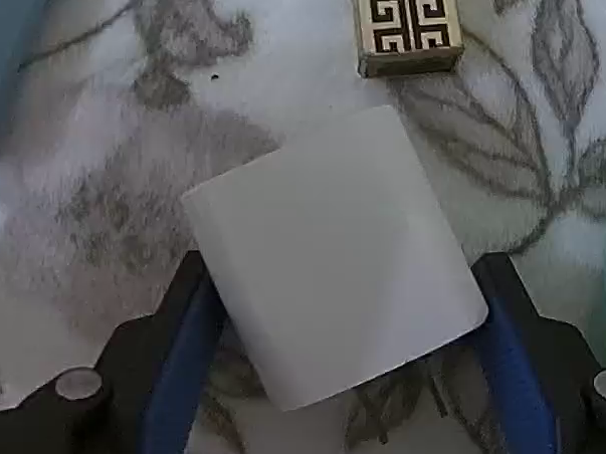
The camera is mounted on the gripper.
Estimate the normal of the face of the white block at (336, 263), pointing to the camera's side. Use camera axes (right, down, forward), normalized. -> (-0.12, 0.00, -0.99)
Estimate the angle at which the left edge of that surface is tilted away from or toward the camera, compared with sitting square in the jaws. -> 4° away from the camera
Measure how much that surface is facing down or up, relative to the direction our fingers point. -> 26° up
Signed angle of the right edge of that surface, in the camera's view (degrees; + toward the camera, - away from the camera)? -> 4
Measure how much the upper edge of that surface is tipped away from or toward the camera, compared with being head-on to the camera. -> 3° toward the camera
